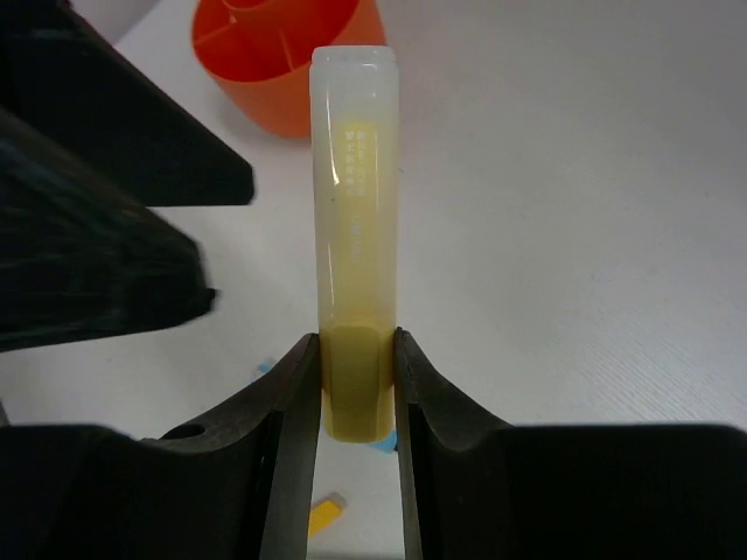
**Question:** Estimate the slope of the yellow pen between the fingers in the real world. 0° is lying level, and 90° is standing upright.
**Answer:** 24 deg

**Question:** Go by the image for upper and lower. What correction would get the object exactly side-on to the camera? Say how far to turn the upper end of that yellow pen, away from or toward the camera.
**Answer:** Turn it away from the camera by 5 deg

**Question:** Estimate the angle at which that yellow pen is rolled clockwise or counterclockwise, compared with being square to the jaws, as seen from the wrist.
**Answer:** 0 deg

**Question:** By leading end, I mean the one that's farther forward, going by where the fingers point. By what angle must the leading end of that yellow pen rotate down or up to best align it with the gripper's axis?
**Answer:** Turn it down by 48 deg

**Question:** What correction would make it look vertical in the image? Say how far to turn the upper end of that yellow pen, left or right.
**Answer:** Turn it right by 1 deg

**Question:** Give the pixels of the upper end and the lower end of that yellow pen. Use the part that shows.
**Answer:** column 351, row 46 and column 358, row 441

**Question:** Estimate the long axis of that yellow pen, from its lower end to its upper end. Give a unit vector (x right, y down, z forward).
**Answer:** x=-0.01, y=-0.99, z=-0.14

